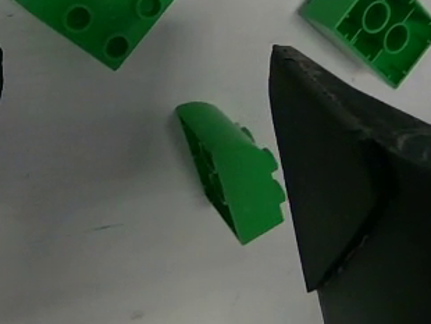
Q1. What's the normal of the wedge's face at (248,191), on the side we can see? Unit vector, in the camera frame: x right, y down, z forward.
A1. [0.44, 0.52, -0.73]

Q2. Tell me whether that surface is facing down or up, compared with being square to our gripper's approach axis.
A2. Up.

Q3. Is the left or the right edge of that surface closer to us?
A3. Left.

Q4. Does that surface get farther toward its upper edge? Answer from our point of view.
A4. No.

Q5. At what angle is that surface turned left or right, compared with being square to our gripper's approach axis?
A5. 25° right.

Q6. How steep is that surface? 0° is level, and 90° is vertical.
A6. 0°.

